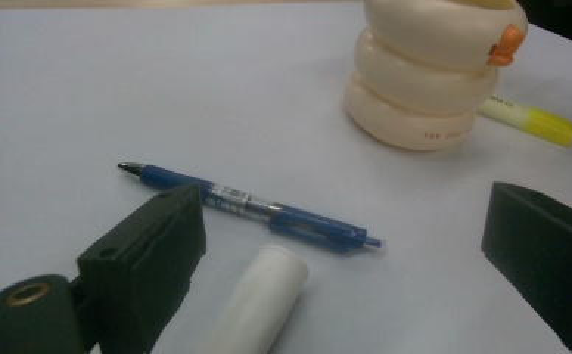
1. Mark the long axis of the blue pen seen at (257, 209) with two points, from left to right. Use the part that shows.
(120, 161) and (382, 252)
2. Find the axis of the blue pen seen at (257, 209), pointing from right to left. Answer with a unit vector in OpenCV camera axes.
x=-0.93, y=-0.31, z=0.17
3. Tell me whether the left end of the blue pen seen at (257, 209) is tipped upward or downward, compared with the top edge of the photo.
Up.
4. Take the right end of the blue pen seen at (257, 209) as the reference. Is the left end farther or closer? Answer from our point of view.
Farther.
